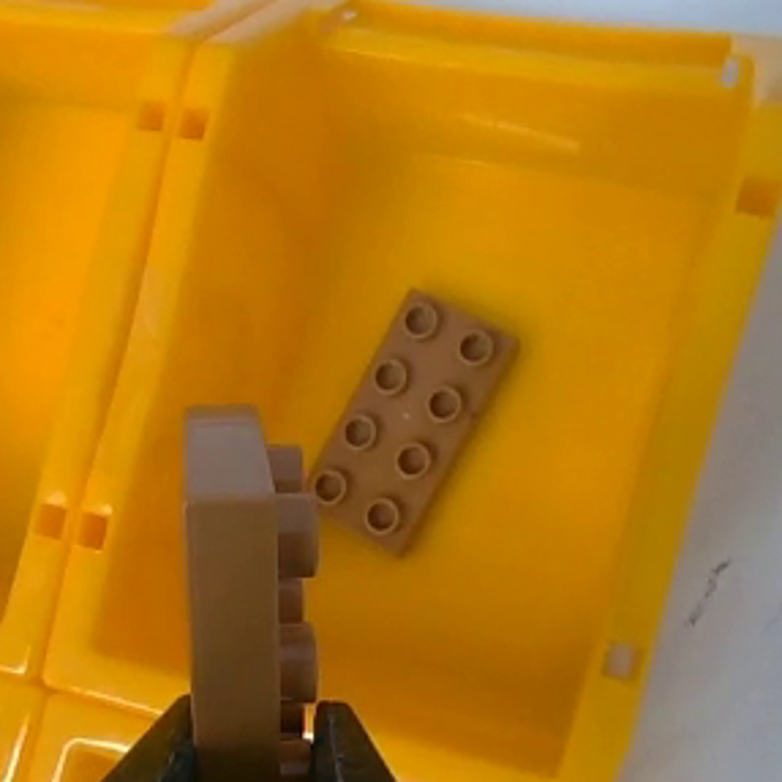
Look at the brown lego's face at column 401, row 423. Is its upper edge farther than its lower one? Yes
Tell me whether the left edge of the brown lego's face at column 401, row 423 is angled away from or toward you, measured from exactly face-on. Away
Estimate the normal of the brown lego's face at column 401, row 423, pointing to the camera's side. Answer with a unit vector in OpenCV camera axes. [-0.19, -0.21, -0.96]
